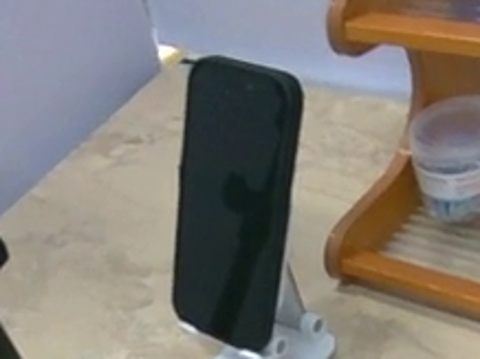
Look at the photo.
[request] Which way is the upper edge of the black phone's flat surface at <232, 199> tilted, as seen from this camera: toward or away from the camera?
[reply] toward the camera
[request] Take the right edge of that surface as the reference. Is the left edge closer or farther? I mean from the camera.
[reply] farther
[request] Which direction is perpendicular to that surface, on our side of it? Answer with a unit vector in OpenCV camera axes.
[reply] x=-0.65, y=0.14, z=-0.74
